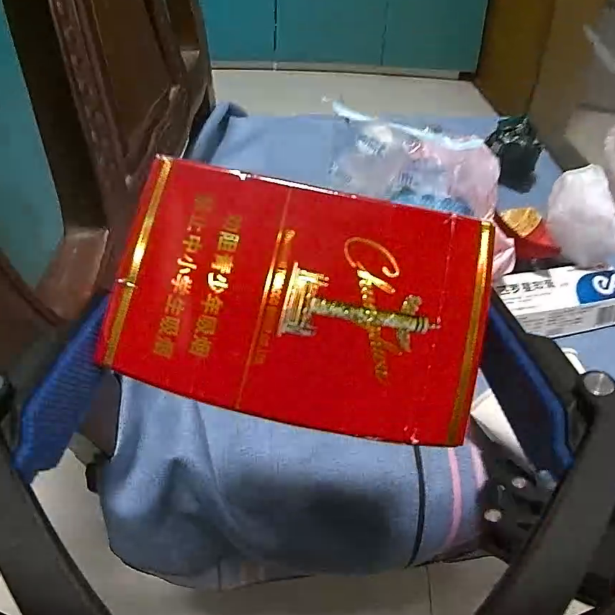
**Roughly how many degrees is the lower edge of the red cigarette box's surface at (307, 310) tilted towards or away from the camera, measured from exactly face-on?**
3° towards the camera

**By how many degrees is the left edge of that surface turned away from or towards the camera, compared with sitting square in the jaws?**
2° away from the camera

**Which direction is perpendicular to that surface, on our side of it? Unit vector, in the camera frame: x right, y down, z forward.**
(0.02, -0.05, -1.00)

